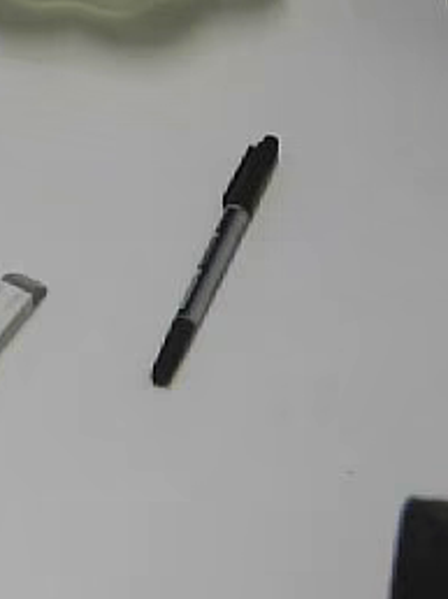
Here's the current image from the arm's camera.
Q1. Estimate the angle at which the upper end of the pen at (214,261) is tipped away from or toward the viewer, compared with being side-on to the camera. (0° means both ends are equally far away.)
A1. 40 degrees away from the viewer

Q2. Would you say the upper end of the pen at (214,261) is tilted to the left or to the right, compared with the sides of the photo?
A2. to the right

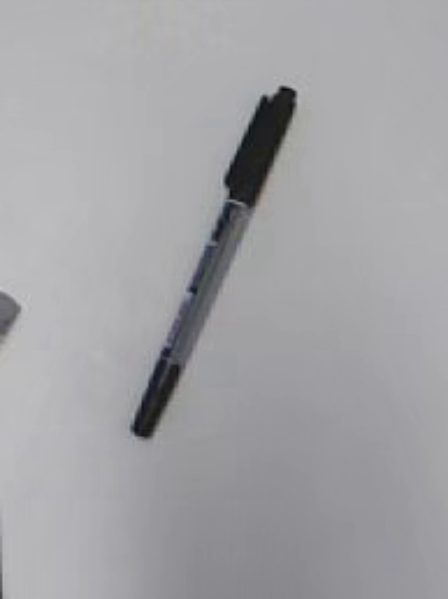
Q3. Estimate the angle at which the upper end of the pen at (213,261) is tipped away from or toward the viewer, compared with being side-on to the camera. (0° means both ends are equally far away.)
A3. 10 degrees away from the viewer

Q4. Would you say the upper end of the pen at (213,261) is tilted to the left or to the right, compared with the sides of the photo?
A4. to the right

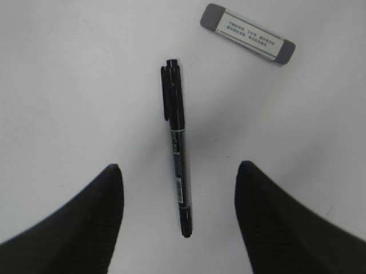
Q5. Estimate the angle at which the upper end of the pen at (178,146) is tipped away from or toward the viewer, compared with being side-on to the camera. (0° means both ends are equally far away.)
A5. 22 degrees toward the viewer

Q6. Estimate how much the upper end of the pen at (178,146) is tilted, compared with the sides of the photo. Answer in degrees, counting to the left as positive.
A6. 7

